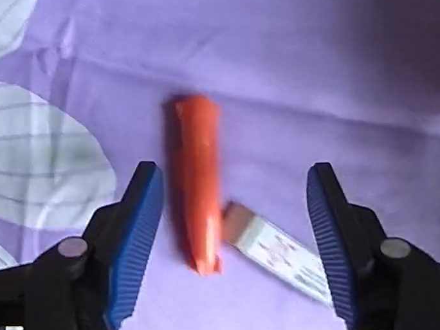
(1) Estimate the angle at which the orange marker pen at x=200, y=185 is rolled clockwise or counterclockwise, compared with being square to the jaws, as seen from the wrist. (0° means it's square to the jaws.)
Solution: Counterclockwise by 3 degrees.
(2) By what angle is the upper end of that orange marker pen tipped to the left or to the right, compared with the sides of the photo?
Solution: To the left by 3 degrees.
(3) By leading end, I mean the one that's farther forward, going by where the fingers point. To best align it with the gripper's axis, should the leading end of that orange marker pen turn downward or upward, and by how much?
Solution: Turn it downward by 61 degrees.
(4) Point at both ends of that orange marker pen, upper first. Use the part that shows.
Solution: x=197, y=95 and x=205, y=275
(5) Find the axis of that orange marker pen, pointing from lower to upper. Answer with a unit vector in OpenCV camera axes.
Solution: x=-0.04, y=-1.00, z=0.01
